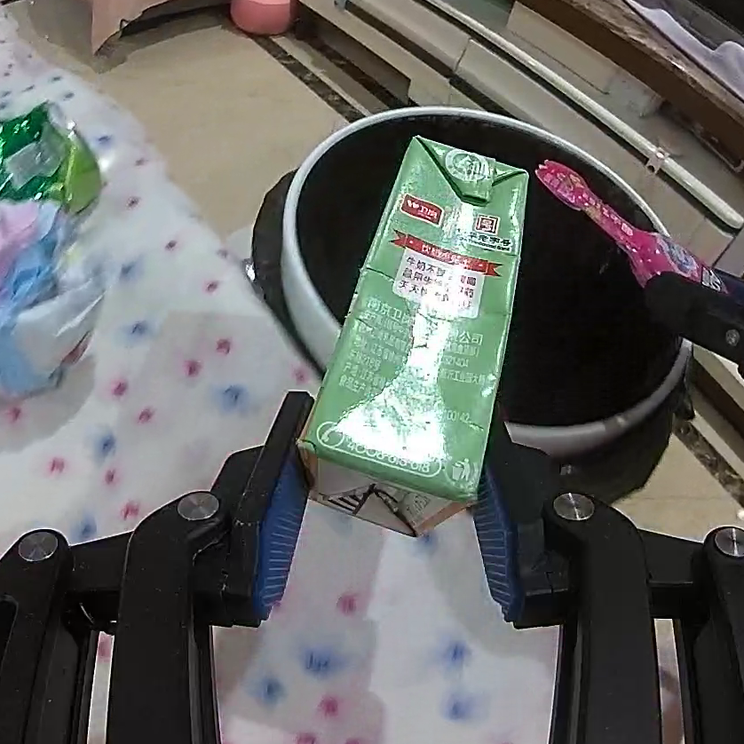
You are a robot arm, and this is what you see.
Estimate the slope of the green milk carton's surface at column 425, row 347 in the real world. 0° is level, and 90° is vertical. 10°
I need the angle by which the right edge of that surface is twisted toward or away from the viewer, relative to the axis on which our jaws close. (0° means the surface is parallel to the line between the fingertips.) away from the viewer by 5°
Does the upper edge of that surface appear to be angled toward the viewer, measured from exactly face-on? no
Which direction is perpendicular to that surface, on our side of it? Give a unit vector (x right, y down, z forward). [0.09, -0.38, -0.92]
